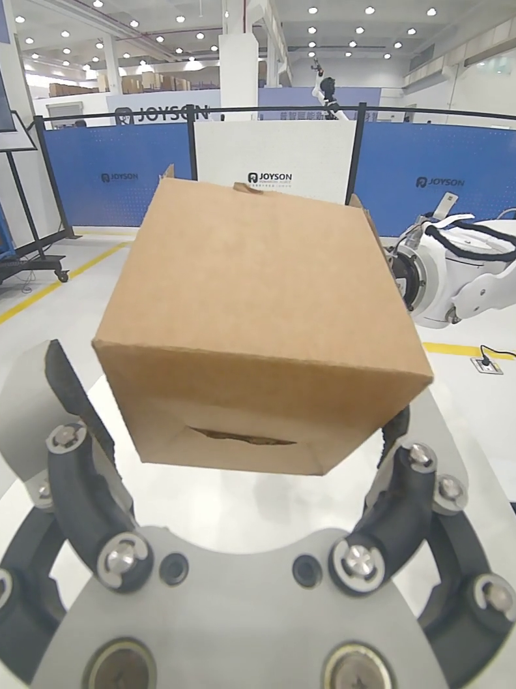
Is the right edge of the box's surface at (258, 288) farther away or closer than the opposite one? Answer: farther away
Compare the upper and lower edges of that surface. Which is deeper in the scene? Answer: upper
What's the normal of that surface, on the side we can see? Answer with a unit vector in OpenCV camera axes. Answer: (0.11, -0.63, -0.77)
